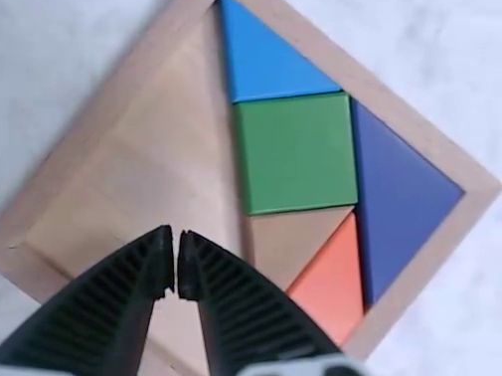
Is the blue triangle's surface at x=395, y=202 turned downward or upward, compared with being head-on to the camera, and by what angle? 5 degrees down.
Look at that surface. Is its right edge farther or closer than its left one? Farther.
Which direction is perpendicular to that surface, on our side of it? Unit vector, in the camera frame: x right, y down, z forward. (0.19, 0.05, -0.98)
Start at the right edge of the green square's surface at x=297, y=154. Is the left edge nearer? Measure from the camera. Yes.
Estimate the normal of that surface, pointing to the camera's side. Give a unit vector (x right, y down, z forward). (0.17, 0.03, -0.99)
